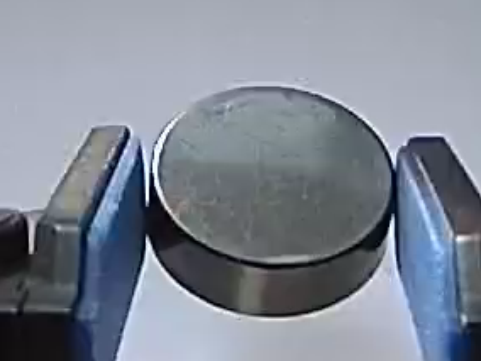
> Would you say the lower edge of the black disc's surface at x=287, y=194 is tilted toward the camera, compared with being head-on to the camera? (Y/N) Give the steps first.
Normal (right, down, forward): [-0.03, -0.52, -0.85]
Result: Y
